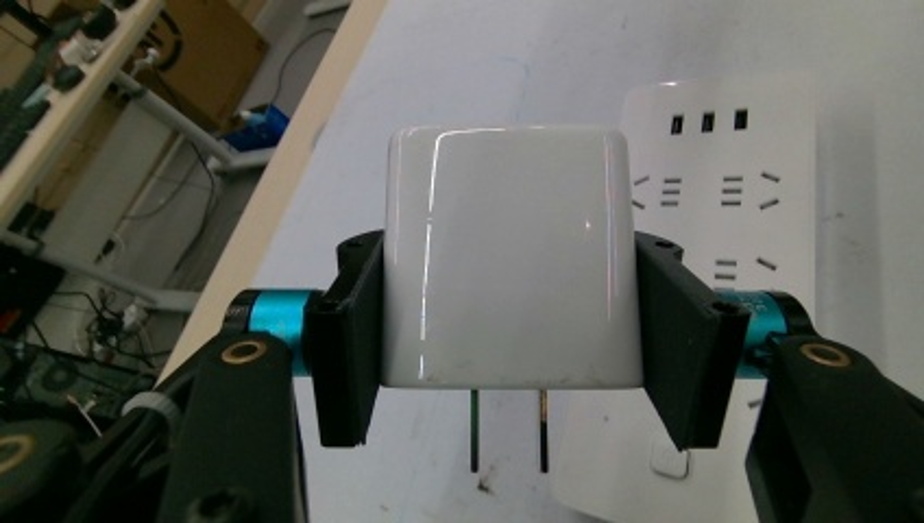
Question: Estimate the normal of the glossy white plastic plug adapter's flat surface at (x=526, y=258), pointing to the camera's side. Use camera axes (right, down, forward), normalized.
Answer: (0.11, -0.12, -0.99)

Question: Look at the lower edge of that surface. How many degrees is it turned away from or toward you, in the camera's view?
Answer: toward me by 8 degrees

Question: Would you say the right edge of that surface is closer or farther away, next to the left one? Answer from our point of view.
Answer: farther away

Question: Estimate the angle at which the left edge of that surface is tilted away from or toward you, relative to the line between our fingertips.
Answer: toward me by 6 degrees

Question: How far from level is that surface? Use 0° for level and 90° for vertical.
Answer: 40 degrees

